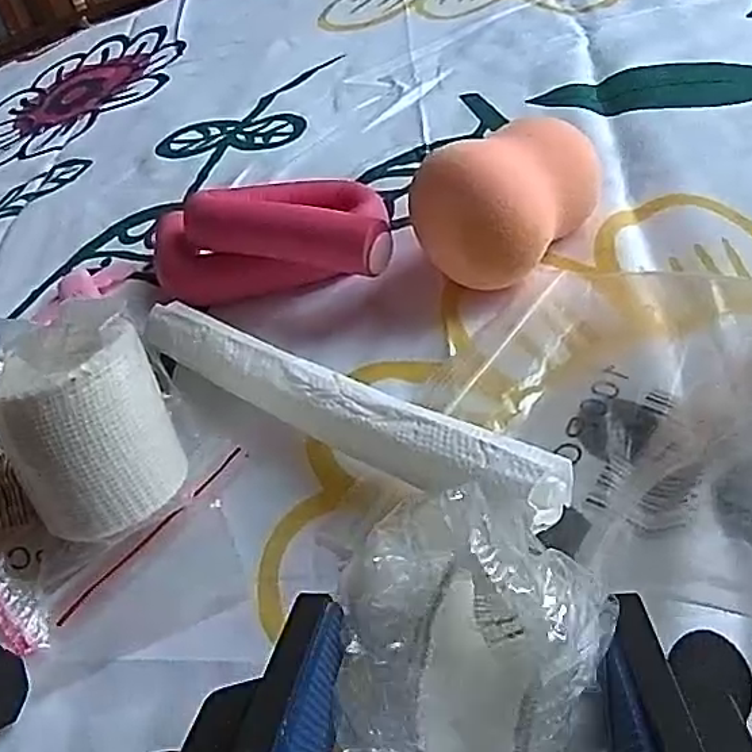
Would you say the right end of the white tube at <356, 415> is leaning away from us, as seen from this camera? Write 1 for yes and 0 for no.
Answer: 0
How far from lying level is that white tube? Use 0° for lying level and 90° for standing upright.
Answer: 4 degrees
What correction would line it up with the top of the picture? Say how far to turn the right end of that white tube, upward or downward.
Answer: turn it upward by 23 degrees
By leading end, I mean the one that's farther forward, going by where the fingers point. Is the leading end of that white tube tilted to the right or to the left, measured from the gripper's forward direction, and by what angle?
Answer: to the left by 51 degrees
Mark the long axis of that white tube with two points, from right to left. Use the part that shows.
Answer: <567, 504> and <146, 323>
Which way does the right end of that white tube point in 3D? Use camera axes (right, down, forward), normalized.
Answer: [0.70, 0.26, -0.66]
